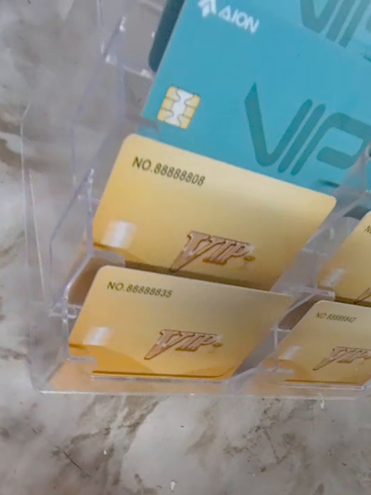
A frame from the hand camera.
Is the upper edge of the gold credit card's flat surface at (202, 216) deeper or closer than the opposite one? Closer.
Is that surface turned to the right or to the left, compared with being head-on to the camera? Right.
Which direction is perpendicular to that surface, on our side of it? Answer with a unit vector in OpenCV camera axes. x=0.38, y=0.60, z=-0.70
